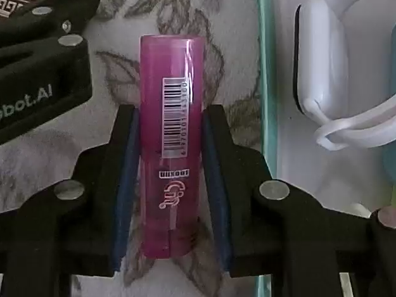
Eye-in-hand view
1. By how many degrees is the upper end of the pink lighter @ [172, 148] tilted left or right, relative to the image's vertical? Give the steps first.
Ends: upper [175, 36]; lower [168, 258]
Result: 2° right
